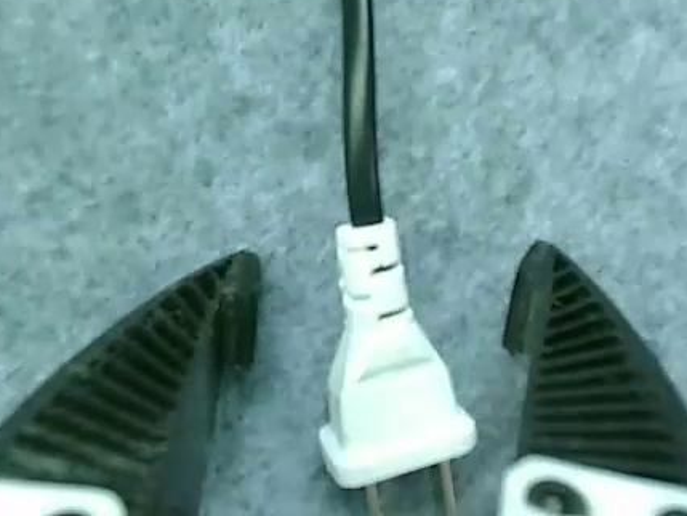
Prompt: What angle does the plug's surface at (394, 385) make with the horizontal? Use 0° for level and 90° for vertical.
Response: 3 degrees

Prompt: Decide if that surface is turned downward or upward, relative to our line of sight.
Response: Downward

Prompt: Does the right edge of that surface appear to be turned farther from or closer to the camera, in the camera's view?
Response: Farther from the camera

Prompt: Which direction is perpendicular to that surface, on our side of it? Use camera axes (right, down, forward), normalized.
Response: [0.19, 0.19, -0.96]

